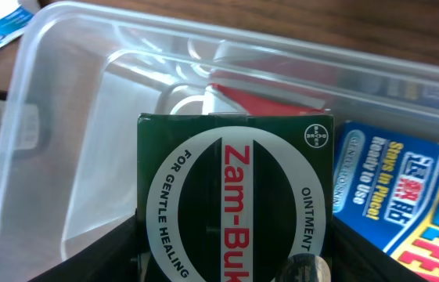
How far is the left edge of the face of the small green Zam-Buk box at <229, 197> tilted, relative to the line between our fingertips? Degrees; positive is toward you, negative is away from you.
1
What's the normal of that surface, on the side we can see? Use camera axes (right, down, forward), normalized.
(-0.05, -0.05, -1.00)
